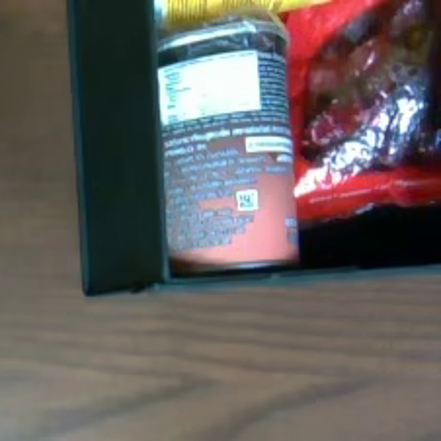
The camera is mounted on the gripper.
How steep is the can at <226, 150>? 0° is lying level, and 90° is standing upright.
1°.
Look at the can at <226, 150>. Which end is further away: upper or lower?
The upper end.
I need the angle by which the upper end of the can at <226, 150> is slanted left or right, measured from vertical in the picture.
3° left.
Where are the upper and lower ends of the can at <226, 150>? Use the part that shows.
<220, 20> and <231, 271>
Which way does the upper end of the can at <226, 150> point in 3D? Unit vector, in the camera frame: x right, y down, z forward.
x=-0.09, y=-0.99, z=0.11
